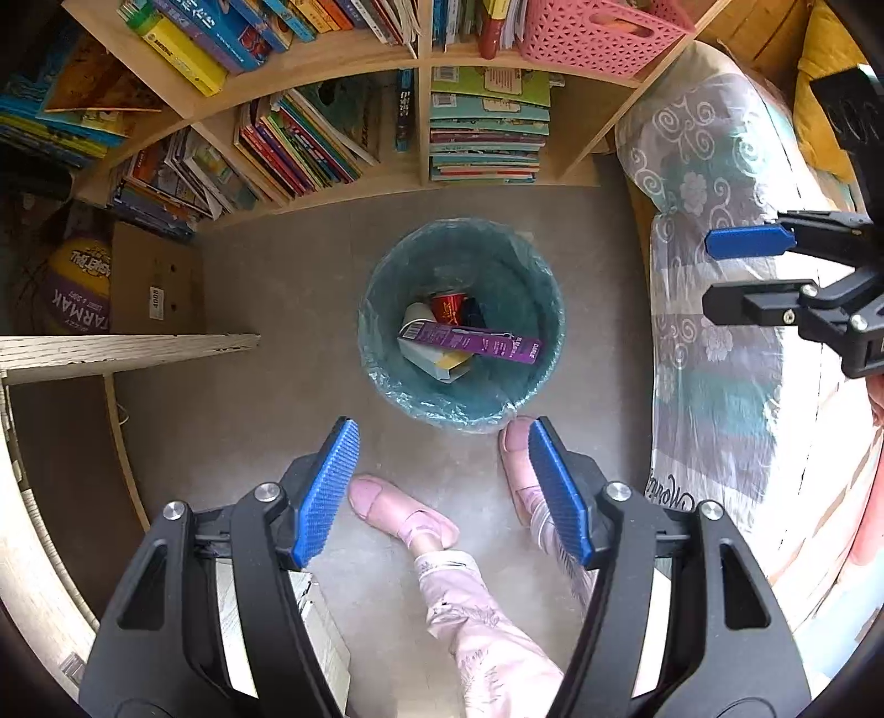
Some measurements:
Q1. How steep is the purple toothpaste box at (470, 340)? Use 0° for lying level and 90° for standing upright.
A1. 40 degrees

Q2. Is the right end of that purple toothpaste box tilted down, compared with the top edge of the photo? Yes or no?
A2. yes

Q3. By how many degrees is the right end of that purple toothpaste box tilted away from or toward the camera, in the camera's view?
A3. 33 degrees toward

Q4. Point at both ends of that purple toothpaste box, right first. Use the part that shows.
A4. (539, 353) and (400, 327)

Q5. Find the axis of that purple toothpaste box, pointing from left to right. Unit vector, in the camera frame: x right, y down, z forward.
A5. x=0.79, y=0.18, z=-0.58

